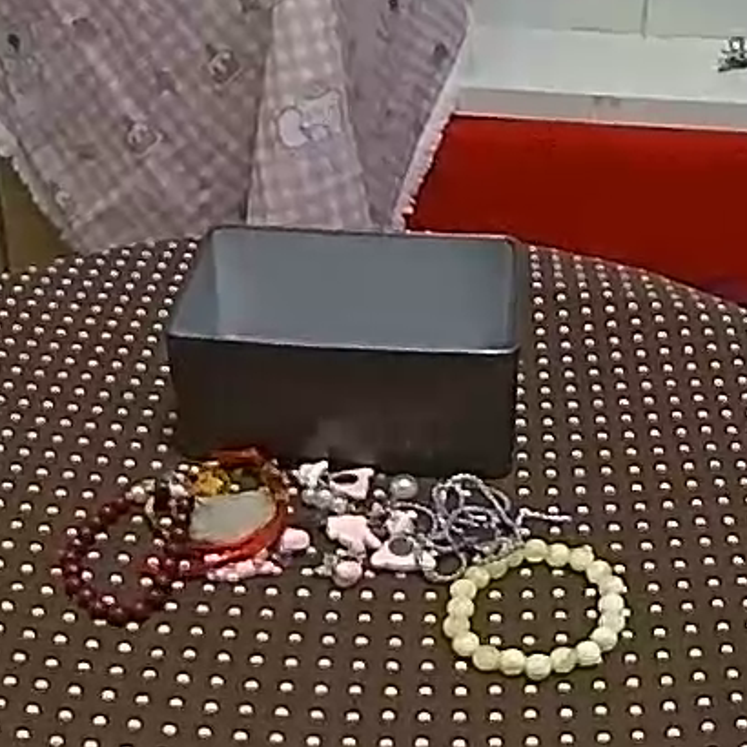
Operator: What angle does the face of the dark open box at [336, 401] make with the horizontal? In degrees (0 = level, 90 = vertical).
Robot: 89 deg
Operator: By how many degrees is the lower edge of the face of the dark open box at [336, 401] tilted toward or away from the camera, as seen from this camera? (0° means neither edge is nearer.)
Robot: Away from the camera by 37 deg
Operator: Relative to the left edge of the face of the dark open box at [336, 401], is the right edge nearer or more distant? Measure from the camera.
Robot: Nearer
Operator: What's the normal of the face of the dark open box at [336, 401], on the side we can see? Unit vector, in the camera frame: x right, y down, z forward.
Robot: [-0.09, 0.57, -0.81]
